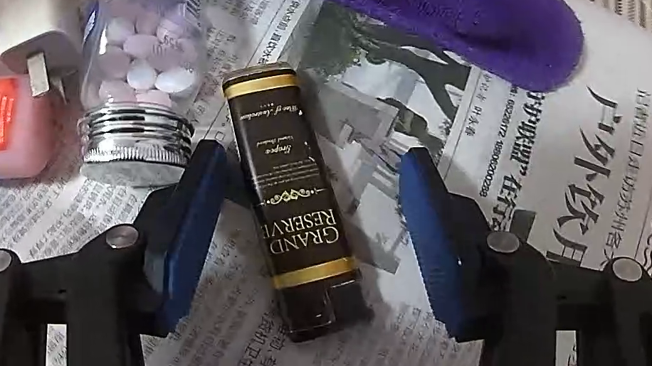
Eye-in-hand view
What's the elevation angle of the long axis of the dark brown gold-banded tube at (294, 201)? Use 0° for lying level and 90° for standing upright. 1°.
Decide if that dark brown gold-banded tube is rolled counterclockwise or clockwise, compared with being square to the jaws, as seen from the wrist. Counterclockwise.
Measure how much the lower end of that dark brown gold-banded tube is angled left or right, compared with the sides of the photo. Right by 15°.
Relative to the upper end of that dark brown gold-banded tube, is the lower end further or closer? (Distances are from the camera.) Closer.
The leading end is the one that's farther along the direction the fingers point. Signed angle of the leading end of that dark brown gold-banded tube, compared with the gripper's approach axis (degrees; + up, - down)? 46
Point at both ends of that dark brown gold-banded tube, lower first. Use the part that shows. (331, 334) and (260, 66)
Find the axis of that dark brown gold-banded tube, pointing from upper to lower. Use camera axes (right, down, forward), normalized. (0.26, 0.95, -0.18)
